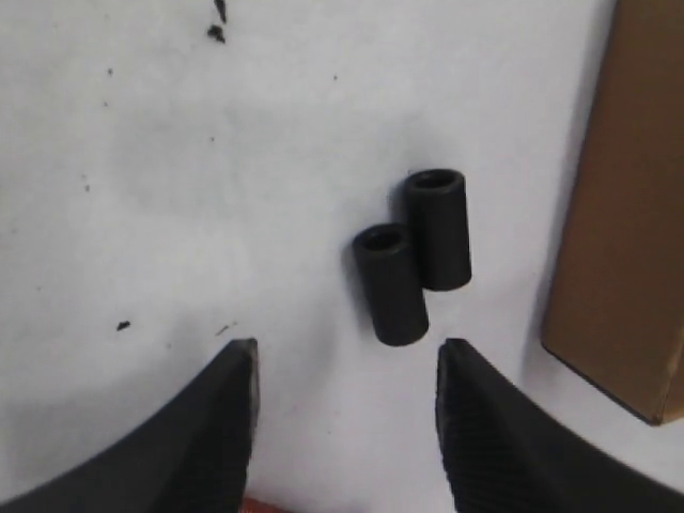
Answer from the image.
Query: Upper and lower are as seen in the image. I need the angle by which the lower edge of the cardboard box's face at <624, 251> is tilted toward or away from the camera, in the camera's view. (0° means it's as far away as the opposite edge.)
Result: Away from the camera by 6°
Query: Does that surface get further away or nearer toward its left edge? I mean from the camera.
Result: Further away
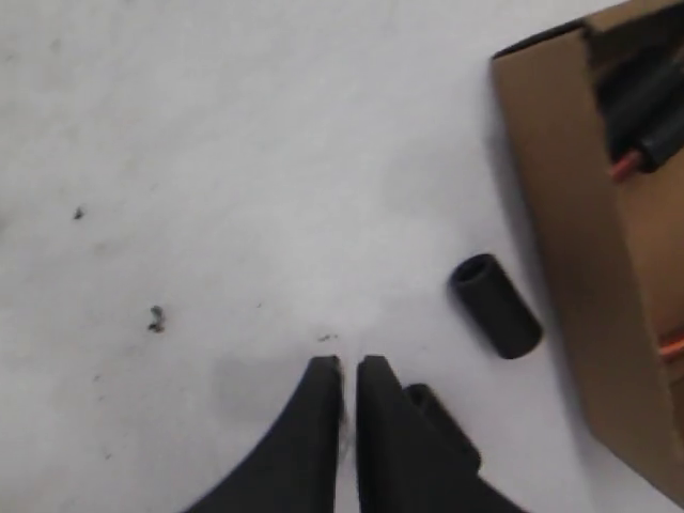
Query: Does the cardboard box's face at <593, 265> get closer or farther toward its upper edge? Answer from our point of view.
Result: Closer
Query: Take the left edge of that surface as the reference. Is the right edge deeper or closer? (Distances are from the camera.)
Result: Closer
